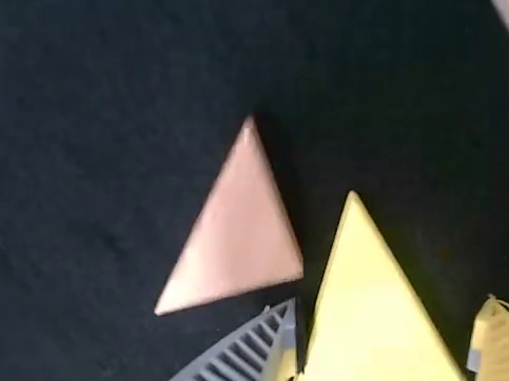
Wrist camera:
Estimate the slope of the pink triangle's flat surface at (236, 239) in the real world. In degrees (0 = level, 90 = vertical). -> 4 degrees
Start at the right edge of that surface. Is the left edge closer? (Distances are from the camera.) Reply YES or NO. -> NO
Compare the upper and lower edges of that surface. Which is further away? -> the lower edge
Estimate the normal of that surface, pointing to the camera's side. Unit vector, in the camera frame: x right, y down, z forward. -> (-0.17, 0.32, -0.93)
